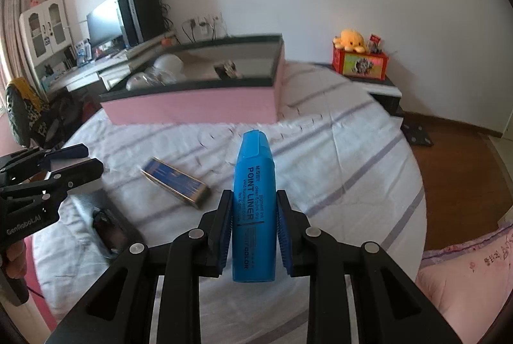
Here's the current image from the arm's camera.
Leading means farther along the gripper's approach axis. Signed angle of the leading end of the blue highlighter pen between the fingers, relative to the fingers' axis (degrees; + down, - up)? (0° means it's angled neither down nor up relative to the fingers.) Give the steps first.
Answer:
Ends: upper [256, 130]; lower [254, 282]
Axis, lower to upper (right, down, forward): (0.01, -0.85, 0.53)
Fingers: (-0.02, -0.38, 0.93)
Result: -36
